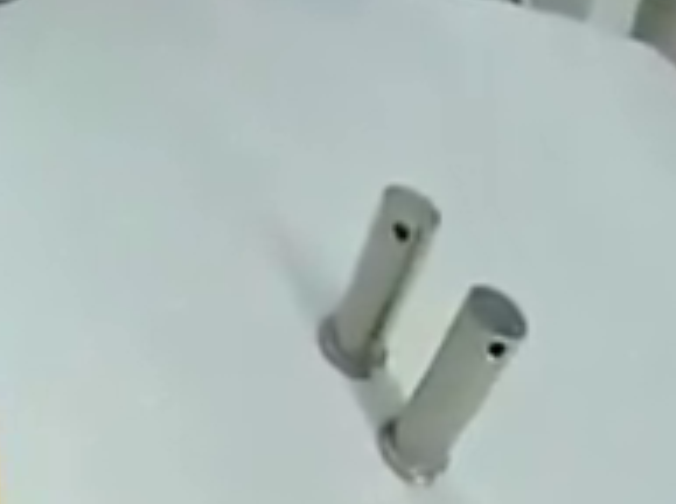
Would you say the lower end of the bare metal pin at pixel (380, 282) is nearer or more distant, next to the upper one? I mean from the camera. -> More distant.
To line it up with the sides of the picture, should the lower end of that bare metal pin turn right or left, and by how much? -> Turn it right by 24°.
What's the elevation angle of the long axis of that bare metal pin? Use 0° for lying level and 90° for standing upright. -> 88°.
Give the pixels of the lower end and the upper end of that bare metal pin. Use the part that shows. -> (338, 370) and (418, 193)
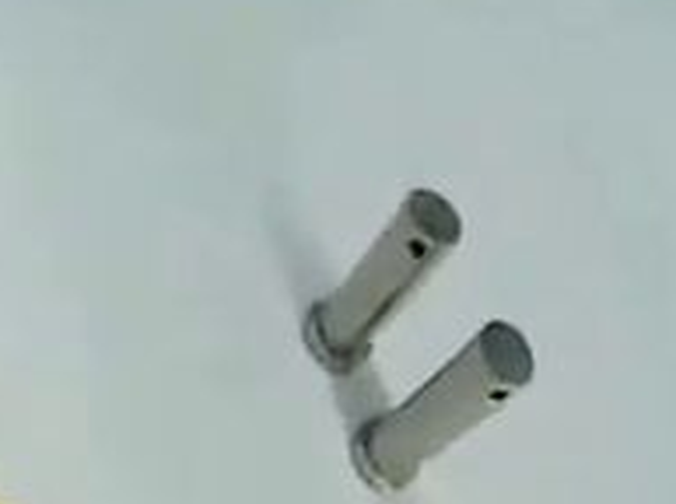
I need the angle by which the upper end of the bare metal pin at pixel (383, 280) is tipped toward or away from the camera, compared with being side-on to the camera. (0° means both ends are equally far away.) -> Toward the camera by 44°.
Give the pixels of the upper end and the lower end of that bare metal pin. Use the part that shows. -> (448, 202) and (313, 355)
